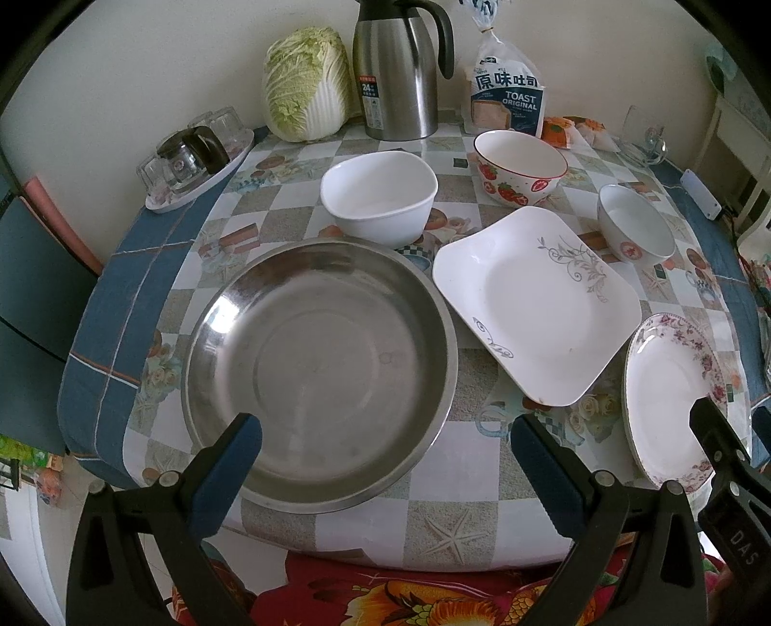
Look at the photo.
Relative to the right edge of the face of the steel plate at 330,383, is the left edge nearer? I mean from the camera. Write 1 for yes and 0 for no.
0
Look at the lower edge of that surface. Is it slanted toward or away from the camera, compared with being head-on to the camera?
toward the camera
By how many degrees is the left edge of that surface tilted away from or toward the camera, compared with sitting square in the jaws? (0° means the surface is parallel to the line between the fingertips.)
away from the camera by 8 degrees
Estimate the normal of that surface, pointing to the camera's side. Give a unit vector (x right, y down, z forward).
(-0.11, -0.51, -0.85)
